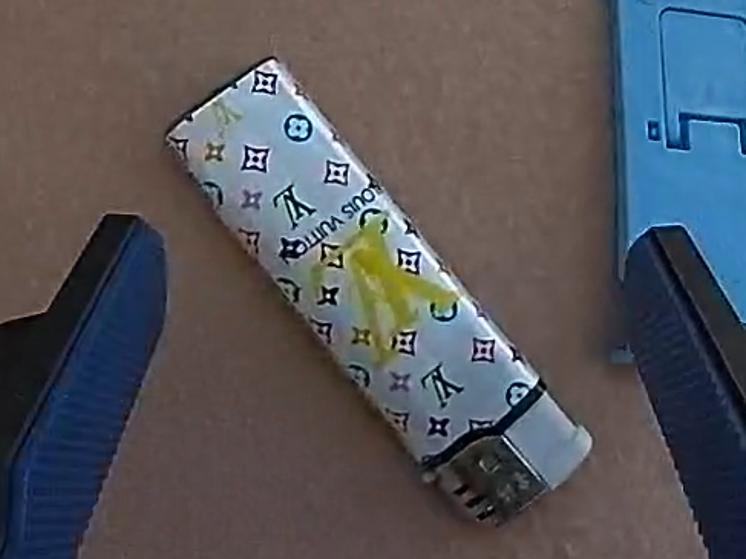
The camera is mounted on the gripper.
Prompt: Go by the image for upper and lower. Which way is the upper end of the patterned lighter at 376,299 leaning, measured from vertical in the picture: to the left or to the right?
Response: left

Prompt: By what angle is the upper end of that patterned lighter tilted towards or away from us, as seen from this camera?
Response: 4 degrees towards

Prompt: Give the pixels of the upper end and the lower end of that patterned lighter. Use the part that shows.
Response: 216,93 and 543,497

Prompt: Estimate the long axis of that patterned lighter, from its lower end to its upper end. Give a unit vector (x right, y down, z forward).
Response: x=-0.62, y=-0.78, z=-0.05

